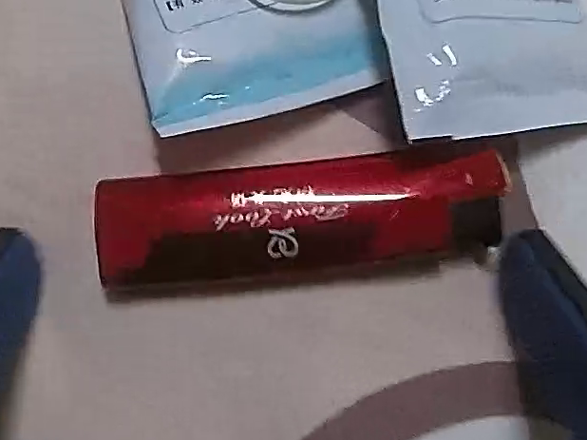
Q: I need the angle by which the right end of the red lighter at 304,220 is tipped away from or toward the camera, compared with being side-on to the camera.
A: away by 8 degrees
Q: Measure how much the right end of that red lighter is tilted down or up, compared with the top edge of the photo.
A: up by 8 degrees
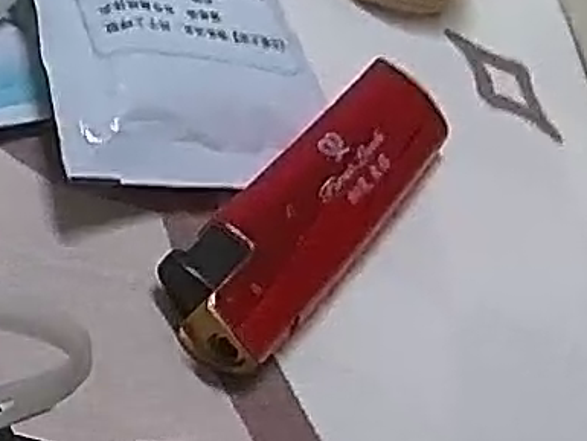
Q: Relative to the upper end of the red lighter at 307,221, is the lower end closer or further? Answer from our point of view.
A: closer
